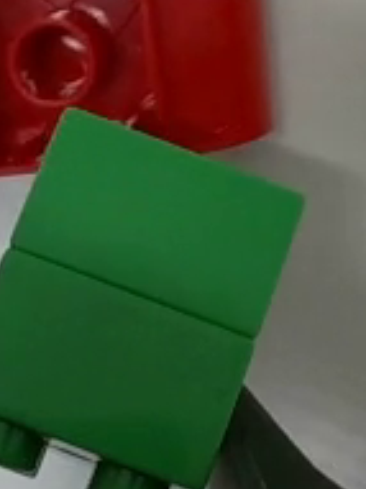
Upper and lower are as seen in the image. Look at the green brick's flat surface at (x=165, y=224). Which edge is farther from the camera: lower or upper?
upper
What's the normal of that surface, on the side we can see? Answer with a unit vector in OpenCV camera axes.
[0.09, -0.23, -0.97]
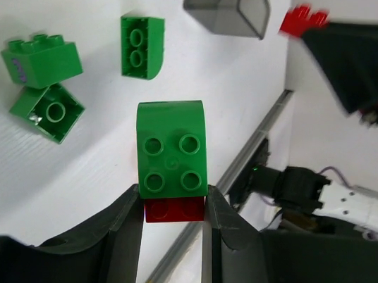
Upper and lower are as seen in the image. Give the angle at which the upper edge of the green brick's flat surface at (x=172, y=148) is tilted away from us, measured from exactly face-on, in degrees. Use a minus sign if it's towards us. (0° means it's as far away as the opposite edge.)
7
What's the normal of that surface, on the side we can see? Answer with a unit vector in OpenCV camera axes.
[0.02, -0.15, -0.99]
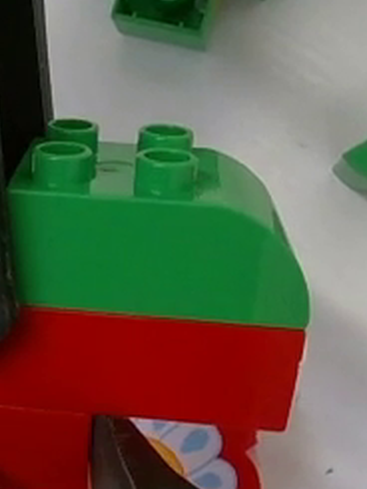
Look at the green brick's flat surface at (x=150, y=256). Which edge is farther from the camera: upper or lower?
lower
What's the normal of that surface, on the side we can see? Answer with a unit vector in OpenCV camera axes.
[0.03, 0.32, -0.95]
